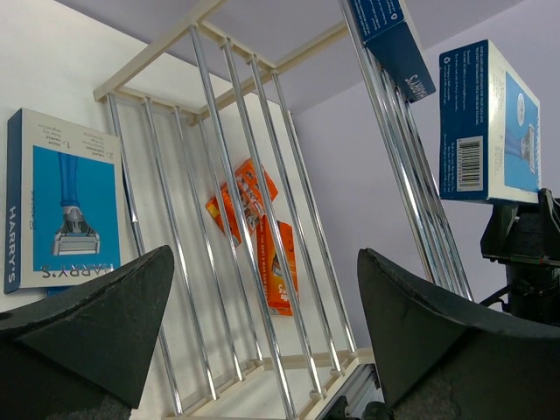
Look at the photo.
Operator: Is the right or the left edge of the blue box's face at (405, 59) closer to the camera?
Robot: left
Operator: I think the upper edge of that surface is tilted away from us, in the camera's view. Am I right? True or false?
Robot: false
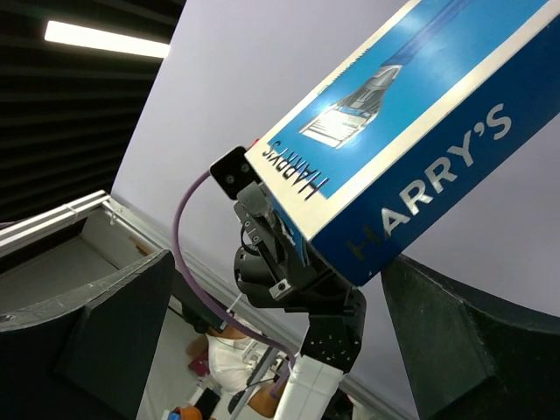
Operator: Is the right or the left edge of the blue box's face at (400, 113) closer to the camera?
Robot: right
